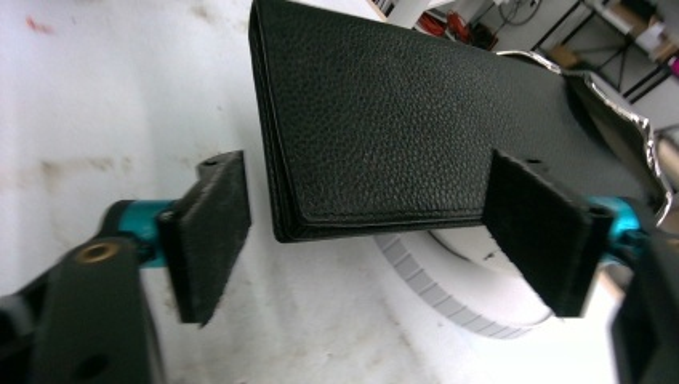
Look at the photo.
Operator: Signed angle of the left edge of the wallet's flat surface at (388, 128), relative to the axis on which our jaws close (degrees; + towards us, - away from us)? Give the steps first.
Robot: Normal (right, down, forward): x=0.35, y=-0.50, z=-0.79
Line between the fingertips: x=1.00, y=0.01, z=0.01
Result: 20
